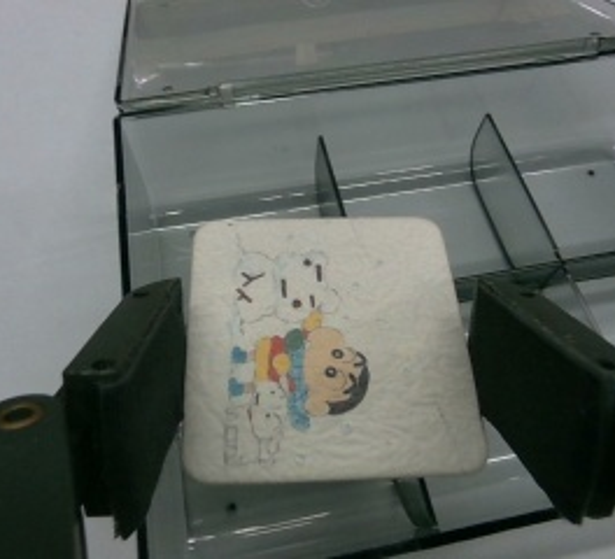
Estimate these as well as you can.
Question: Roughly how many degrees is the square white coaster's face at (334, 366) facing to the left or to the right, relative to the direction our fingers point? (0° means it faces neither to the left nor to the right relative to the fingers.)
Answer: To the right by 2°.

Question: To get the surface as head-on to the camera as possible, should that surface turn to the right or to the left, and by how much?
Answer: Turn it to the left by 7°.

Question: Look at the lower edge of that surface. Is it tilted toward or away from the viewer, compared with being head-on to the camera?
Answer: Toward the viewer.

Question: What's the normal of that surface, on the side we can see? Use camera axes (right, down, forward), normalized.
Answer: x=0.06, y=-0.40, z=-0.92

